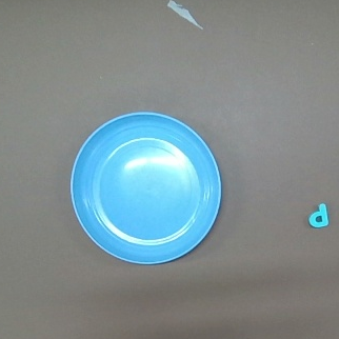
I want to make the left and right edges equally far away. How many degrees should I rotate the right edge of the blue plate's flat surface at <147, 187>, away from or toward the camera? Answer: turn it 8° away from the camera
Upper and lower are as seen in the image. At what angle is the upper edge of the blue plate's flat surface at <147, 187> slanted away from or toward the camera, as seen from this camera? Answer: 0°
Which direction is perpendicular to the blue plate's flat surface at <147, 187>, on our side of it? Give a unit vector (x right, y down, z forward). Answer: (-0.08, -0.05, -1.00)
